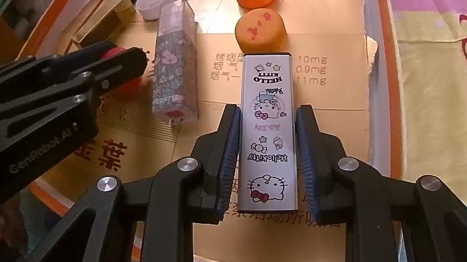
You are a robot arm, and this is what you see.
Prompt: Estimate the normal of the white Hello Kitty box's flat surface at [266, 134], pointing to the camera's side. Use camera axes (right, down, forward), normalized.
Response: [-0.18, -0.29, -0.94]

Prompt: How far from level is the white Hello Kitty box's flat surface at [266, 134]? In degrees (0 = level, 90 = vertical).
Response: 7°.

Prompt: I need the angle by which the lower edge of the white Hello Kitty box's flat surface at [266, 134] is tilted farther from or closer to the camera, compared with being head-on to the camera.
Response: Closer by 16°.

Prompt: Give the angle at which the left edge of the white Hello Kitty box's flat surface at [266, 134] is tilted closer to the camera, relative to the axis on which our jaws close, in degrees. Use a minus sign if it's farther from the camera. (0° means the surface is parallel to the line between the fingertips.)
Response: -3

